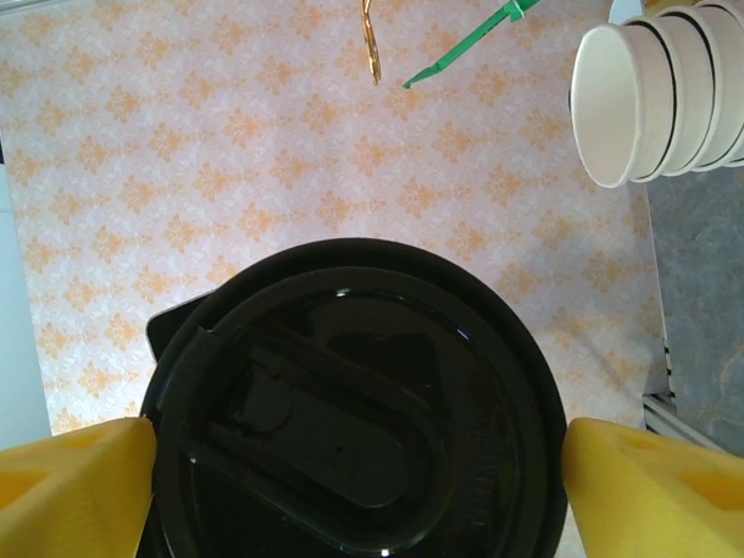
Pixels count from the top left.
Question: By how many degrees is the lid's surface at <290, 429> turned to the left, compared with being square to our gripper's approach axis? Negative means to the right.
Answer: 7

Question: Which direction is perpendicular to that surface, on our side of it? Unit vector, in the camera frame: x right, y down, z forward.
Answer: x=-0.07, y=-0.13, z=-0.99

